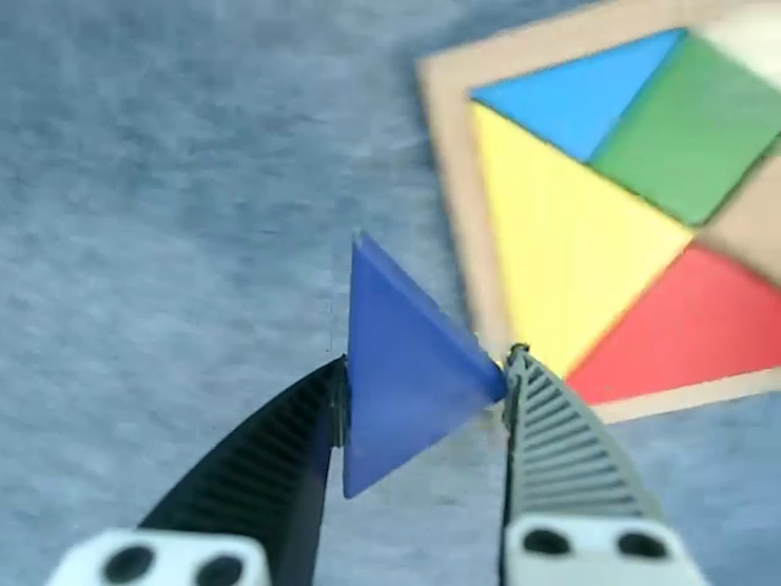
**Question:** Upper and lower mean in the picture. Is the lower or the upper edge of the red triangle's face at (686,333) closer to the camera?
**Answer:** upper

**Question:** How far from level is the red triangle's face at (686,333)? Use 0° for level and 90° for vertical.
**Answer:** 1°

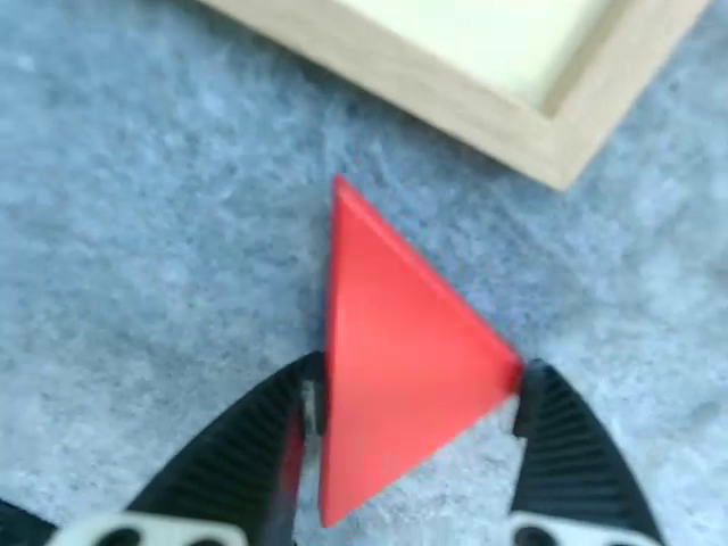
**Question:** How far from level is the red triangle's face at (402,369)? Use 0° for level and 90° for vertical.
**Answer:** 9°

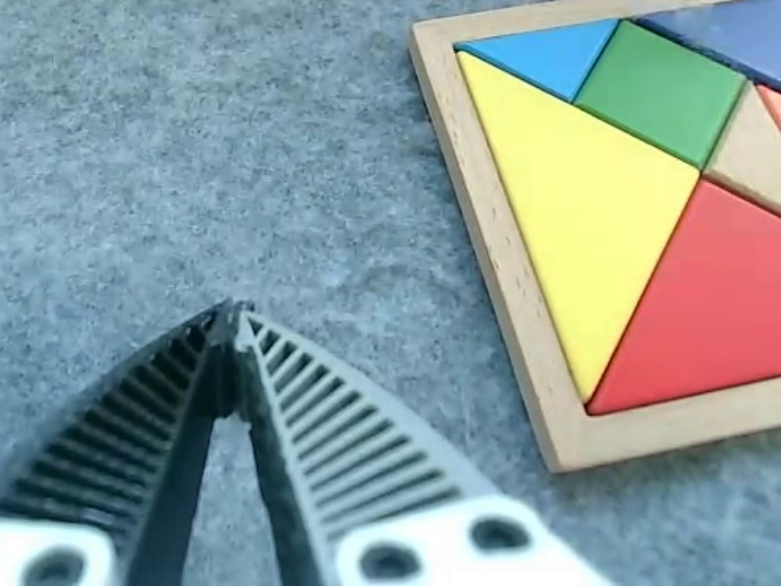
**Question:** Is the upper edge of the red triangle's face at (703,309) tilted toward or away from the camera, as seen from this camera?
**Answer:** away

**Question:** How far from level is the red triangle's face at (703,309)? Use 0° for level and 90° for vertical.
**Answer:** 1°

